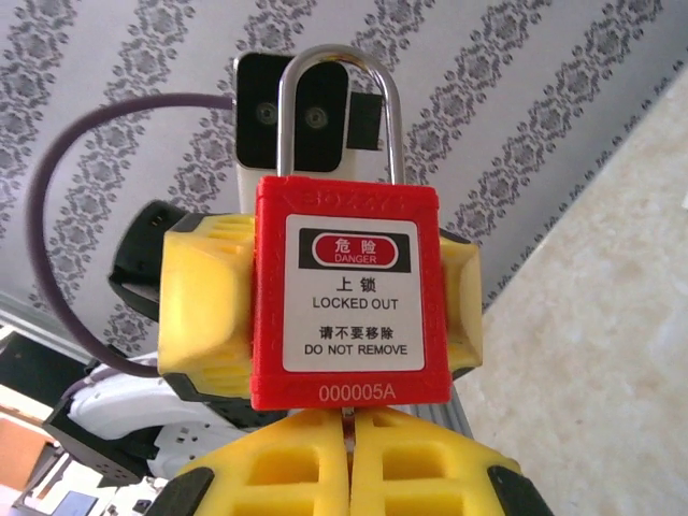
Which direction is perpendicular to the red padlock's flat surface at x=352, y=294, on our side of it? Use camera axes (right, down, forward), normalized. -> x=0.17, y=-0.23, z=-0.96
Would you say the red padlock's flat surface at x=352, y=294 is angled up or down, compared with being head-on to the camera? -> Up.
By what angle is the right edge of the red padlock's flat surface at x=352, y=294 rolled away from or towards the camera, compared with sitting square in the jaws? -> 9 degrees away.
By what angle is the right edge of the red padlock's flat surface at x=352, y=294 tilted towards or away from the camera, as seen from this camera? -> 11 degrees away.
